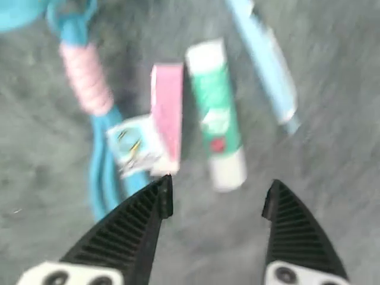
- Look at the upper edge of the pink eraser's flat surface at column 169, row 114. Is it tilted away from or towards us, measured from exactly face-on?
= towards
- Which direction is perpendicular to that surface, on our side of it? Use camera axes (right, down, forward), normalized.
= [0.05, 0.29, -0.95]
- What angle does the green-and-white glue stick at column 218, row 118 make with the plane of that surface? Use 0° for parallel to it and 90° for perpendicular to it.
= 0°
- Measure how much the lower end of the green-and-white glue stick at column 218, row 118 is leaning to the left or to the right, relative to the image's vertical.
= 12° right
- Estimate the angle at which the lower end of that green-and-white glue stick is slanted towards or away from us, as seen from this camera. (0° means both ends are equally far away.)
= 15° away
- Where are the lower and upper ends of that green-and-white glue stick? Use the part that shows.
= column 233, row 190 and column 202, row 42
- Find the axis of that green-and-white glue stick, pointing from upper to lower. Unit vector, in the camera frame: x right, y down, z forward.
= [0.24, 0.92, 0.30]
